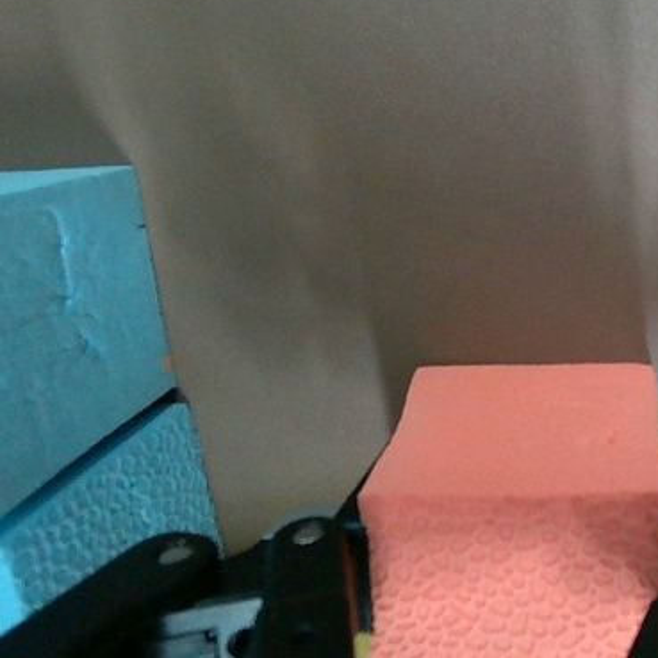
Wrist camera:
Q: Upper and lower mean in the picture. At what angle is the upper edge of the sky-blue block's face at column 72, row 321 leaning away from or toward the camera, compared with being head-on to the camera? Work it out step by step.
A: Normal (right, down, forward): x=0.92, y=-0.03, z=-0.39
Result: Away by 1°
